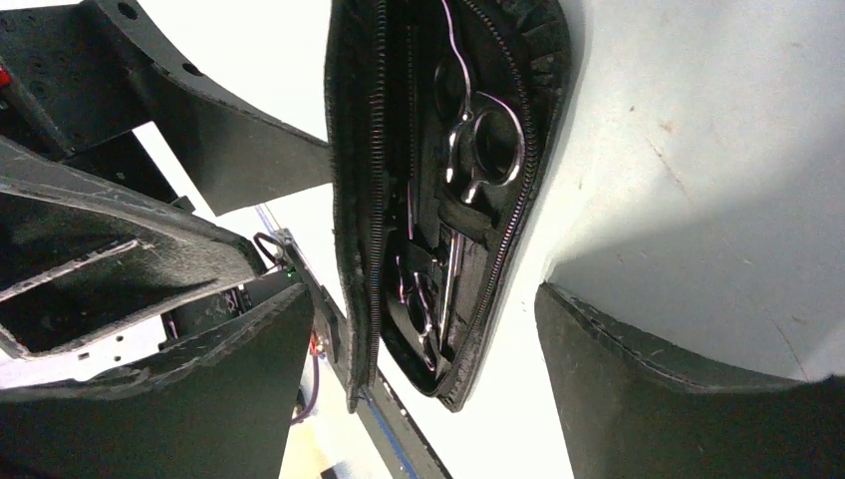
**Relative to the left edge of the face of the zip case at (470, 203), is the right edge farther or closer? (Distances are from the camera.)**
Closer

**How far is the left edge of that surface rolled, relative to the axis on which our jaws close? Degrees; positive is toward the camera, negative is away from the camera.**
-47

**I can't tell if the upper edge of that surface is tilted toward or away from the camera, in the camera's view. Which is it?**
Toward the camera

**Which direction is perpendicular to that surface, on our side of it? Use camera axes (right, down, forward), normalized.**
[-0.73, 0.38, -0.56]

